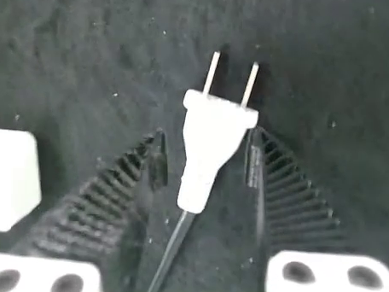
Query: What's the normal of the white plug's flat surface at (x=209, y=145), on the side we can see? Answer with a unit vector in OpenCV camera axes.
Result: [-0.12, 0.44, -0.89]
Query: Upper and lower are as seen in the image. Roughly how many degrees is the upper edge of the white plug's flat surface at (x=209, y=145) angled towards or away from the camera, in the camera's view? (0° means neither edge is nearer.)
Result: towards the camera by 26 deg
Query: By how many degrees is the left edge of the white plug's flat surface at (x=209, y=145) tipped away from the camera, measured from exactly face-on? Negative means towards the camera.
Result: 5
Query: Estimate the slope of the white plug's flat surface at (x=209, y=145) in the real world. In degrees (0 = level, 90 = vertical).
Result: 6 deg
